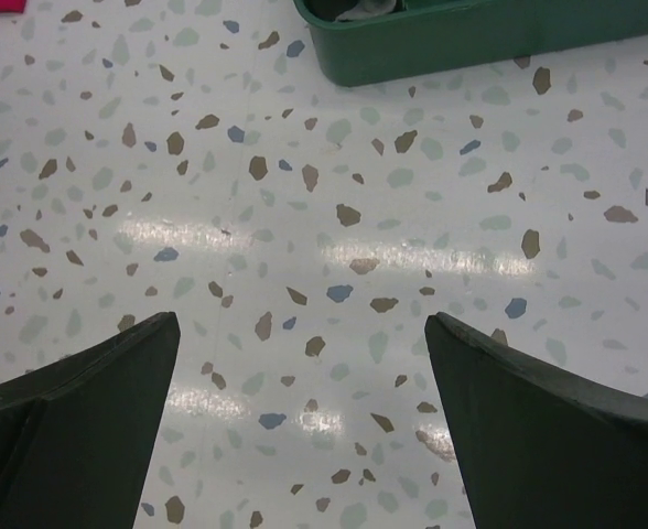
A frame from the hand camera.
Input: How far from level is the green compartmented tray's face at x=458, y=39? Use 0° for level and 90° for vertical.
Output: 85 degrees
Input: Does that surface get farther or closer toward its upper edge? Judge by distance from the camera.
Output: Closer
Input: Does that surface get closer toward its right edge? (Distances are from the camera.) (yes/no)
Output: No
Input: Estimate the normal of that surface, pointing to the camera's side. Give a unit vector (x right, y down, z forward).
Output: [0.13, 0.99, -0.04]
